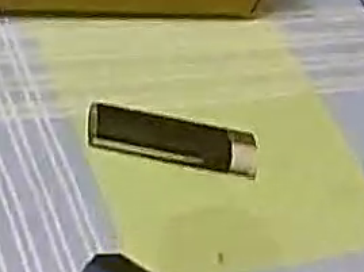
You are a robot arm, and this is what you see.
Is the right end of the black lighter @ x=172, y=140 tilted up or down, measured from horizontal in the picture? down
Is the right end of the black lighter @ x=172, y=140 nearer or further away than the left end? further away
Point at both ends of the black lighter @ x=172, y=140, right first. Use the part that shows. x=258, y=159 and x=85, y=121
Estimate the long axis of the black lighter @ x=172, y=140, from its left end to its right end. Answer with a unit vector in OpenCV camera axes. x=0.94, y=0.21, z=0.26
